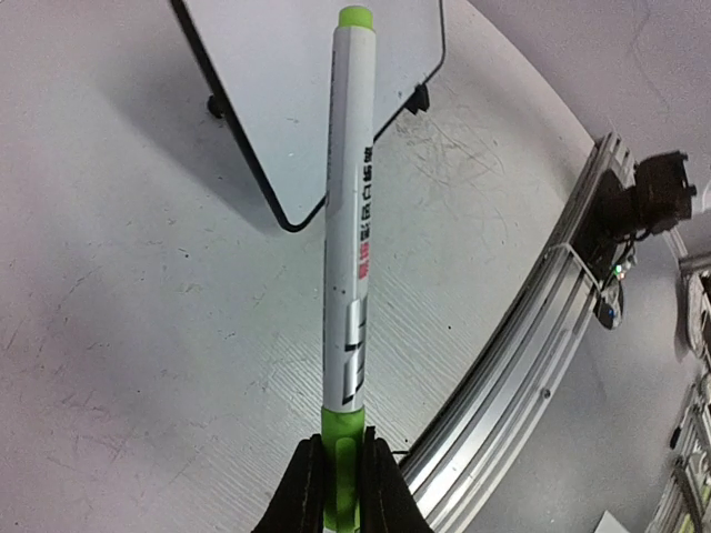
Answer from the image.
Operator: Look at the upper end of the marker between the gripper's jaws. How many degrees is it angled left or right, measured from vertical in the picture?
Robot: right by 1 degree
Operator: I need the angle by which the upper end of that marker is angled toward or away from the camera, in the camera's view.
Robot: toward the camera by 8 degrees
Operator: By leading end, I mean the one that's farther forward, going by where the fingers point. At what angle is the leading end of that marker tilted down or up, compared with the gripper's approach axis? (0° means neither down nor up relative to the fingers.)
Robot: up by 68 degrees
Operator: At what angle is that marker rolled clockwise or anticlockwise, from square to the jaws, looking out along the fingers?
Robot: clockwise by 2 degrees
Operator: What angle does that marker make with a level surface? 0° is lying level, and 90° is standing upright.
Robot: 17 degrees
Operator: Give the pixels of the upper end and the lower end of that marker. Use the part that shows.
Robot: (352, 6) and (339, 532)
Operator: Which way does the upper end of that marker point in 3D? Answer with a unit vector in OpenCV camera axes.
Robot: x=0.02, y=-1.00, z=-0.07
